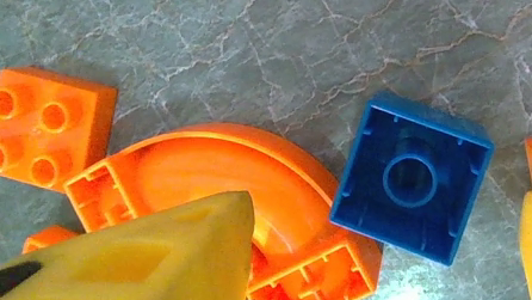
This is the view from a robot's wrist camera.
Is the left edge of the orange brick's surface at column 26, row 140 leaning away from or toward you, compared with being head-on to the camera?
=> away
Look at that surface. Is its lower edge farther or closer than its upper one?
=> farther
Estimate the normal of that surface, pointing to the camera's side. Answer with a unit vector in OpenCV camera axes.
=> x=-0.30, y=0.23, z=-0.92
